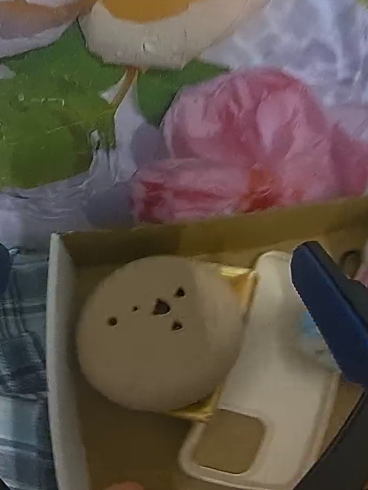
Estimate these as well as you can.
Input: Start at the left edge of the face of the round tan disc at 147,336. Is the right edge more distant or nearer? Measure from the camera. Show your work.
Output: Normal (right, down, forward): [-0.12, -0.52, -0.85]
Result: Nearer.
